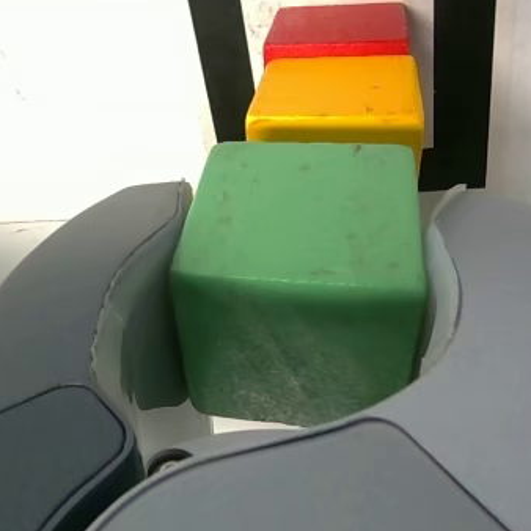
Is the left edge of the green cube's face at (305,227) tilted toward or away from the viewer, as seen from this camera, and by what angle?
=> 1 deg away from the viewer
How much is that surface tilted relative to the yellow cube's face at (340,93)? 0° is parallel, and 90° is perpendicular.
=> 9 deg
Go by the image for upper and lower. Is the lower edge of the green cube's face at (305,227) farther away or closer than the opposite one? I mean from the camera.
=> Closer
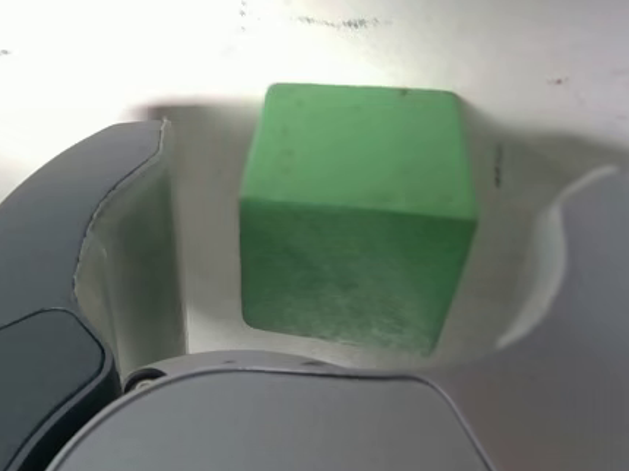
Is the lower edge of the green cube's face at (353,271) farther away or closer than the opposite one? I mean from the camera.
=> Farther away
